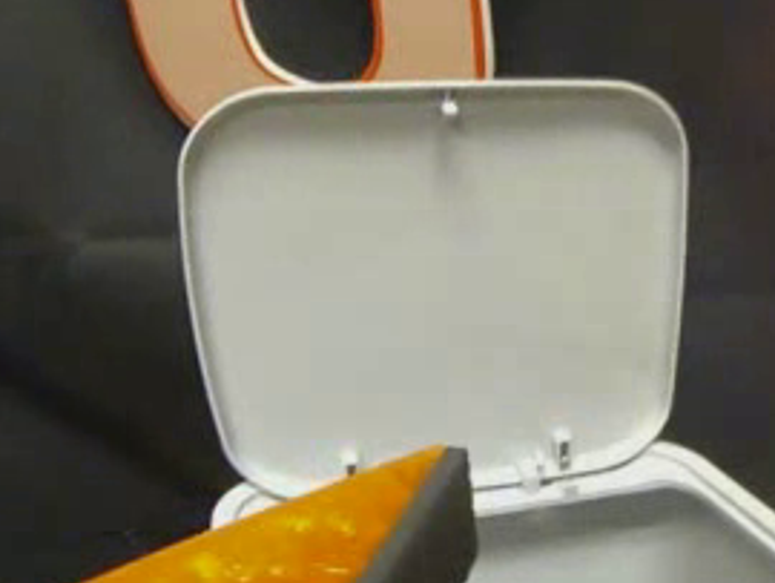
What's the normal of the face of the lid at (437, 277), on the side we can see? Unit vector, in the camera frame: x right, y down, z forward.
[0.15, 0.42, -0.89]
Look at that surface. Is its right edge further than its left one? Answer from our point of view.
yep
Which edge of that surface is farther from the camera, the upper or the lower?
the lower edge
